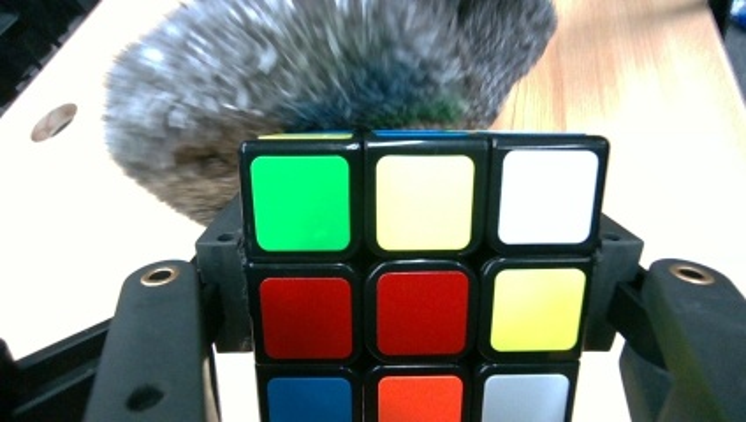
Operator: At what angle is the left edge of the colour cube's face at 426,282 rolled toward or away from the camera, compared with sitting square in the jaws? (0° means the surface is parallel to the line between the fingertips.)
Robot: 0°
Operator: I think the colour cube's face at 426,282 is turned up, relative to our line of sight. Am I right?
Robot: no
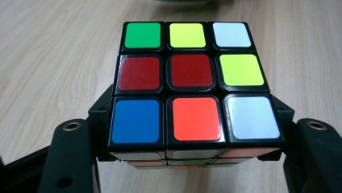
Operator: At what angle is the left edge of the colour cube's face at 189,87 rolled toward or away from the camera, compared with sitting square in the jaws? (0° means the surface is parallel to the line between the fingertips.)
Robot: 1° toward the camera
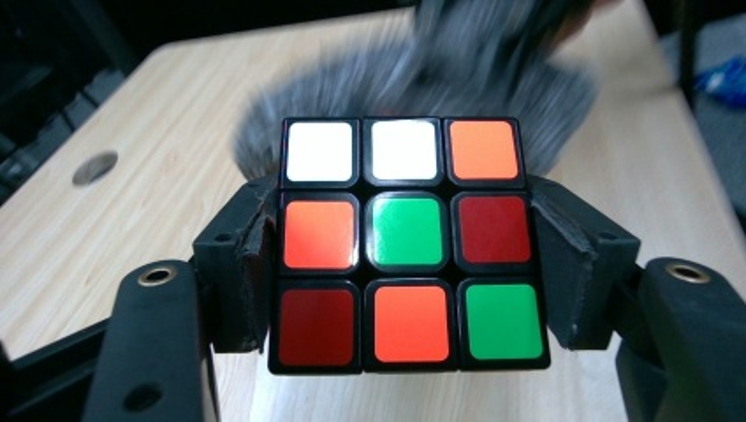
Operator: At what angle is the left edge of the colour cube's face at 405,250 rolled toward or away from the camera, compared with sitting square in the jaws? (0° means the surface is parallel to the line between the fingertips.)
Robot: 1° away from the camera
